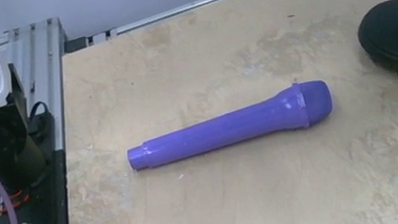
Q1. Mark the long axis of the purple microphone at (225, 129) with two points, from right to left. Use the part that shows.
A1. (330, 95) and (129, 160)

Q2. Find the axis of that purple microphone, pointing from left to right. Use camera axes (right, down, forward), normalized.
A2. [0.95, -0.30, -0.10]

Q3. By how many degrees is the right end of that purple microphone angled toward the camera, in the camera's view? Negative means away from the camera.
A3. 3

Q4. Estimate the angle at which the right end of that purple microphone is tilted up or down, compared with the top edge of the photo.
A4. 18 degrees up

